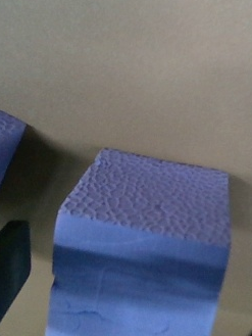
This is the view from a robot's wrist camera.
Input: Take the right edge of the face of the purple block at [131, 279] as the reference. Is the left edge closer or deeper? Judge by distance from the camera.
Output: deeper
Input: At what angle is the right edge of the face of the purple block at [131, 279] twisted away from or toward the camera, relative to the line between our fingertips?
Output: toward by 6 deg
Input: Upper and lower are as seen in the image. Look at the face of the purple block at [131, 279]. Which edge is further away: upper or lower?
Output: lower
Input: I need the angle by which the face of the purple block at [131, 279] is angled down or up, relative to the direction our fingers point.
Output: down by 8 deg
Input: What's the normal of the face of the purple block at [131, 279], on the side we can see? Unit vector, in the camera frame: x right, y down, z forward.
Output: x=-0.21, y=0.39, z=-0.90
